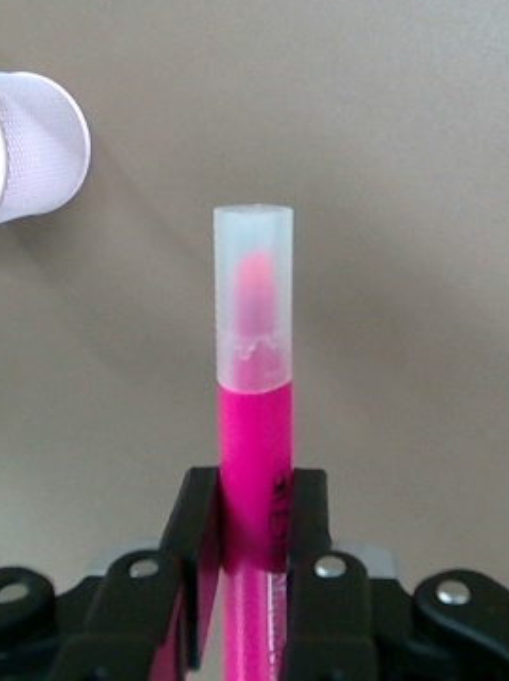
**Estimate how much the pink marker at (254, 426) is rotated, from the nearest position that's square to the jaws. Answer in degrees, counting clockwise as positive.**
1

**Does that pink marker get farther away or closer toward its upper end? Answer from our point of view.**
Closer.

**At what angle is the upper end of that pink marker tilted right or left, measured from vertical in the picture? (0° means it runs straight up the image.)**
0 degrees.

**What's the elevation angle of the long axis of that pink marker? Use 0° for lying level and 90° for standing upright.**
3 degrees.

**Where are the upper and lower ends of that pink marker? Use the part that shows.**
(253, 206) and (257, 680)

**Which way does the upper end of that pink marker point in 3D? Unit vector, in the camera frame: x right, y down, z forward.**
[-0.01, -0.96, -0.27]

